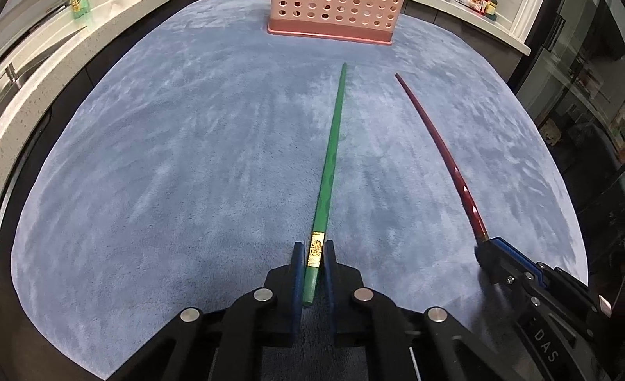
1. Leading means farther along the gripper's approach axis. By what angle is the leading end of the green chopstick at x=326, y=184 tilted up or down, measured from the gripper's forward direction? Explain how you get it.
Ends: upper x=344, y=63; lower x=306, y=305
Axis, lower to upper (right, down, forward): x=0.16, y=-0.82, z=0.55
Fingers: x=-0.01, y=-0.28, z=0.96
Result: up by 40°
